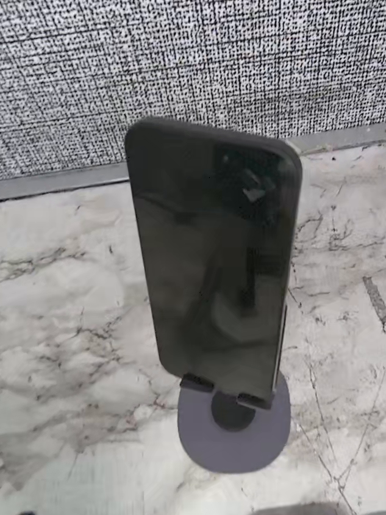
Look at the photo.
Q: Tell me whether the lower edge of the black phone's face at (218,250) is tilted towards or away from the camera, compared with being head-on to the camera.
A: Away.
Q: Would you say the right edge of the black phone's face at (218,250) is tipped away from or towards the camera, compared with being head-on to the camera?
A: Towards.
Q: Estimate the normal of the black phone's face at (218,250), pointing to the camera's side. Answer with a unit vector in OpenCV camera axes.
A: x=-0.38, y=0.59, z=-0.71
